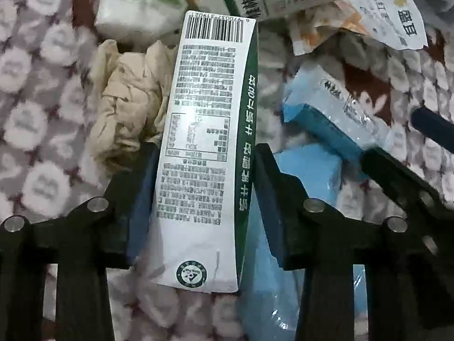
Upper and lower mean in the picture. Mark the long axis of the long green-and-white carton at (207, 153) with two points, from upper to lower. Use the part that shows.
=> (218, 12) and (196, 292)
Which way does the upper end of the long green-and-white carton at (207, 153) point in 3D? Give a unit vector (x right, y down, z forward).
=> (0.05, -0.99, 0.16)
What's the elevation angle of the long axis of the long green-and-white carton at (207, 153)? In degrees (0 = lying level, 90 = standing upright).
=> 3 degrees
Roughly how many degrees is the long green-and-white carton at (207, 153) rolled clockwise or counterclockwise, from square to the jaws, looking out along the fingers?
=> 6 degrees clockwise
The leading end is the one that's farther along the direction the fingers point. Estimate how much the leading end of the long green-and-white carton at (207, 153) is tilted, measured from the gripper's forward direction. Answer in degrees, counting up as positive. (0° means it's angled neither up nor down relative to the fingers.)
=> 48
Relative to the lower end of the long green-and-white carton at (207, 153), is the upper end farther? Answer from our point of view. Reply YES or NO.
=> YES
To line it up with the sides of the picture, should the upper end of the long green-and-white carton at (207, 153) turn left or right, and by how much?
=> Turn it 4 degrees left
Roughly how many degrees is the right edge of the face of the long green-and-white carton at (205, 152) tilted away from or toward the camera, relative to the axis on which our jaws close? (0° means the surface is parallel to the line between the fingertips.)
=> 0 degrees
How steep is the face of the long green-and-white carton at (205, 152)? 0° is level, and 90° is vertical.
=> 12 degrees
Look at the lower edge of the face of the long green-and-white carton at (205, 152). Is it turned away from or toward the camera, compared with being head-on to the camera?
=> Toward the camera
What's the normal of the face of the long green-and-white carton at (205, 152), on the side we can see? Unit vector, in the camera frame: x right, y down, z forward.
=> (0.10, -0.16, -0.98)
